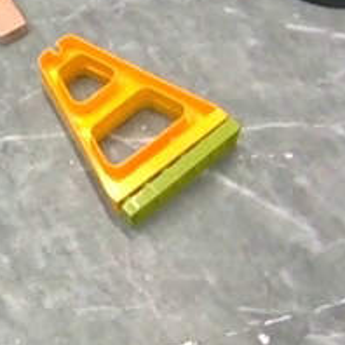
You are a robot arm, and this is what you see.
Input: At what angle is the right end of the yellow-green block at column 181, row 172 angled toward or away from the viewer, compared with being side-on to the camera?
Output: 16° away from the viewer
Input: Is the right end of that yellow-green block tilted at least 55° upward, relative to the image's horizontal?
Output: nope
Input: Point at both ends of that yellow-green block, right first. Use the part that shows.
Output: column 240, row 125 and column 125, row 217
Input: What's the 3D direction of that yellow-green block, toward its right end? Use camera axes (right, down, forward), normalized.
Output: (0.72, -0.64, 0.27)
